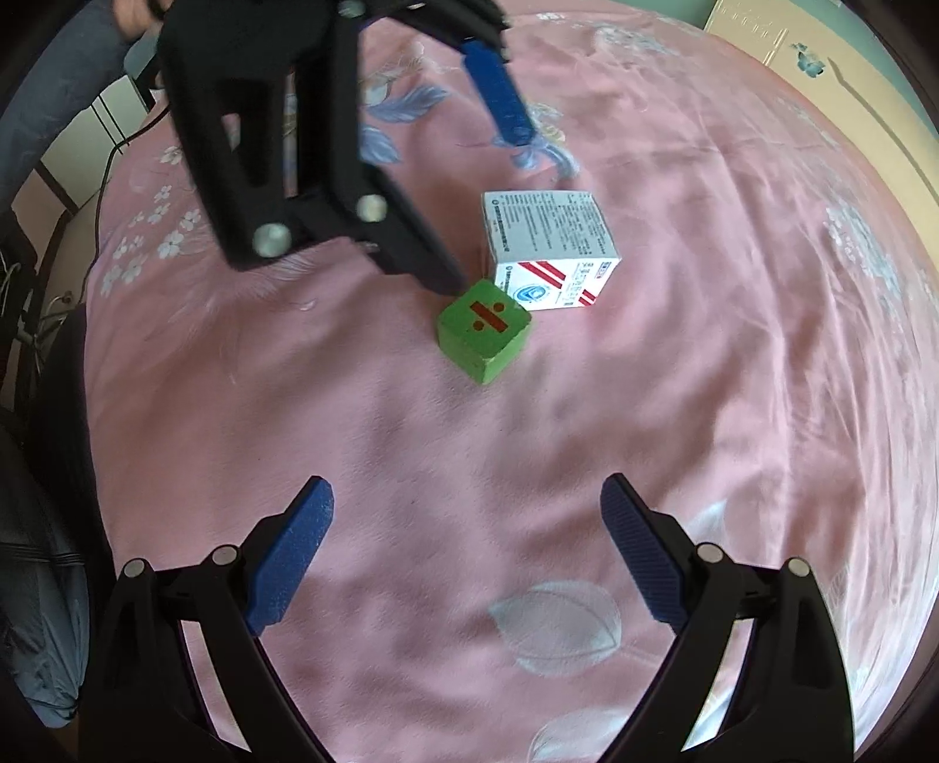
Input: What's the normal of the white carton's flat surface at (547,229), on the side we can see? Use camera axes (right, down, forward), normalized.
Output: [0.00, -0.29, -0.96]
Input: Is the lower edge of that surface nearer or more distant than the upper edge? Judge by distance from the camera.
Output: nearer
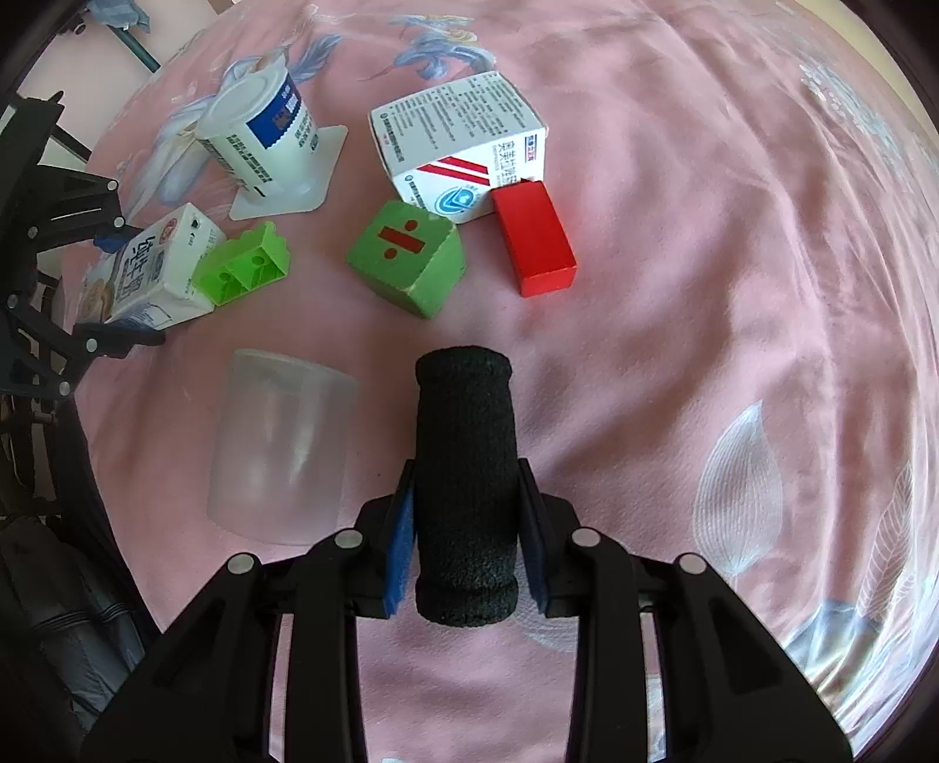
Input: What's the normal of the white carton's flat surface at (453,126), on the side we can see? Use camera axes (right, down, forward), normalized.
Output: [-0.13, -0.12, -0.98]
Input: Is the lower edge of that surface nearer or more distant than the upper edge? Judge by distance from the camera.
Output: nearer
